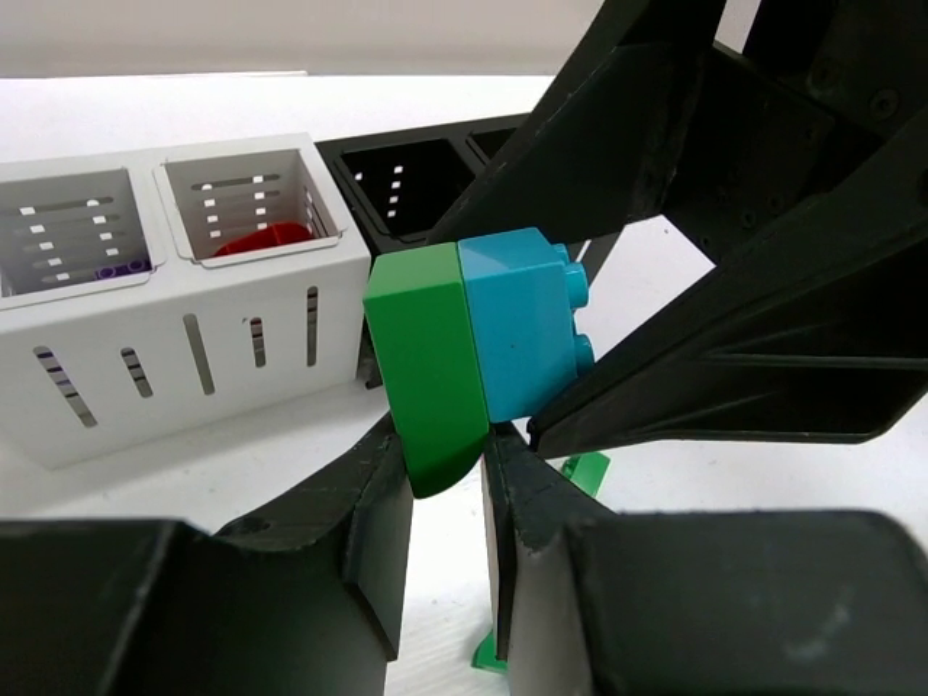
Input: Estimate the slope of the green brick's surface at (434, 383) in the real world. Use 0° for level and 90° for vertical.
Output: 62°
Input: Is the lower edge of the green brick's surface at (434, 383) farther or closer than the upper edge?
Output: farther
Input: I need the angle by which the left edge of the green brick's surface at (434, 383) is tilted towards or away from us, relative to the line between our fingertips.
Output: towards by 4°
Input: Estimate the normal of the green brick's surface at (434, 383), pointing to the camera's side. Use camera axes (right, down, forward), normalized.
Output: [0.06, 0.45, -0.89]
